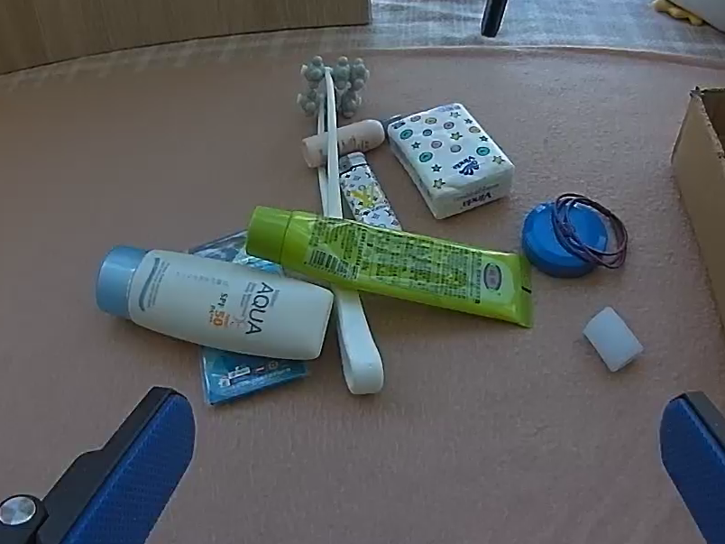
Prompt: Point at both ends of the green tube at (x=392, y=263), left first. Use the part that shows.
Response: (x=248, y=228) and (x=537, y=296)

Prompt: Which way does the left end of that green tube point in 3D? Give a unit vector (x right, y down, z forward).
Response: x=-0.97, y=-0.22, z=-0.09

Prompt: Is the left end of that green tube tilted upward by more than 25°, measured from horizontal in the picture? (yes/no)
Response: no

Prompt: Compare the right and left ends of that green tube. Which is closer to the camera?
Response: left

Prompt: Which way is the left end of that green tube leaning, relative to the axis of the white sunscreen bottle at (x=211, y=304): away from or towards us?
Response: towards

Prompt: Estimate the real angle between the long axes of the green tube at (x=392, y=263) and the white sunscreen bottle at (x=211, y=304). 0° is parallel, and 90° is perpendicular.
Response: 20°

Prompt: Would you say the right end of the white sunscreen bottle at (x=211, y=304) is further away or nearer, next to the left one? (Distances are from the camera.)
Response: nearer

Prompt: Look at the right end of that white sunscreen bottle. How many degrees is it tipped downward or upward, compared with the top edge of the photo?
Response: 13° down

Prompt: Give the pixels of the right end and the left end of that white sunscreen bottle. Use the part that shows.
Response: (x=327, y=329) and (x=97, y=275)

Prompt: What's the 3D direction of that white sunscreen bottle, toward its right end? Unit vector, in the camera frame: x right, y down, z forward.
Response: x=0.95, y=0.16, z=-0.25

